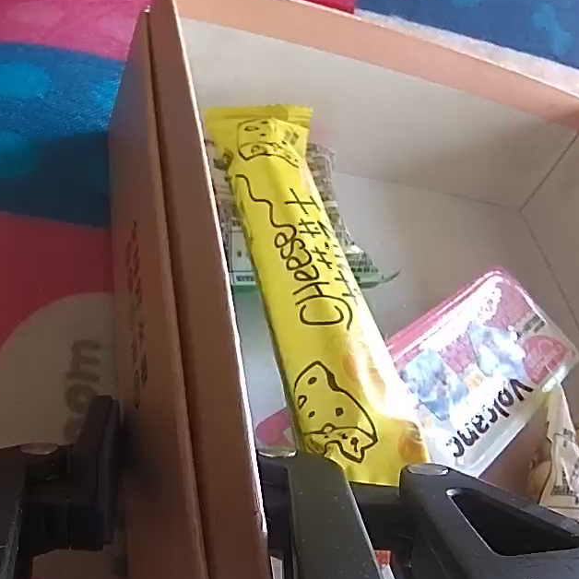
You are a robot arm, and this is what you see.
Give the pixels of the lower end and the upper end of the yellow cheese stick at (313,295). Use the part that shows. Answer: (376,492) and (241,99)
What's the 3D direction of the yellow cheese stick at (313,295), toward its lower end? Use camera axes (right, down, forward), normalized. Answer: [0.24, 0.76, -0.61]
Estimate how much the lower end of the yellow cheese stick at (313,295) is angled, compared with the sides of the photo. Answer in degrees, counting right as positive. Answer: 19
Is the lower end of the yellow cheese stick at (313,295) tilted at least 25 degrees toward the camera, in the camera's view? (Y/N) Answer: Y
